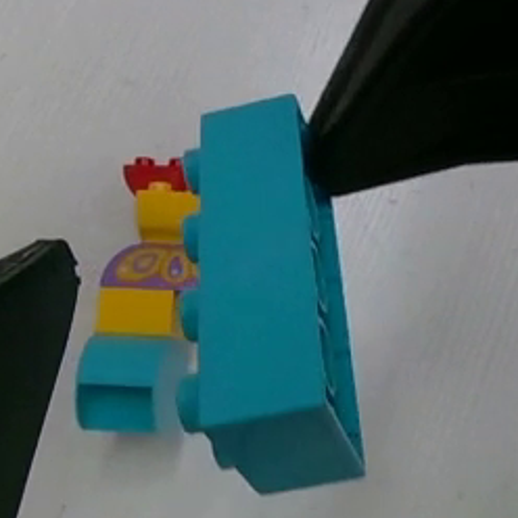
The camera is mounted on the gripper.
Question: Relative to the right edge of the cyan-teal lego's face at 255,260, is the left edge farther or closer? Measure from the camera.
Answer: Farther.

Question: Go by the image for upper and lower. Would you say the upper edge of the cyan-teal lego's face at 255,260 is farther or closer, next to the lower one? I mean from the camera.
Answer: Farther.

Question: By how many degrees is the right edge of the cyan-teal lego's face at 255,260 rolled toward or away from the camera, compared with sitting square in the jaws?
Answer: Toward by 11°.

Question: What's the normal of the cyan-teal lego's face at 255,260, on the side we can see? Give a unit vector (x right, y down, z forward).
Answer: [-0.28, -0.55, -0.78]

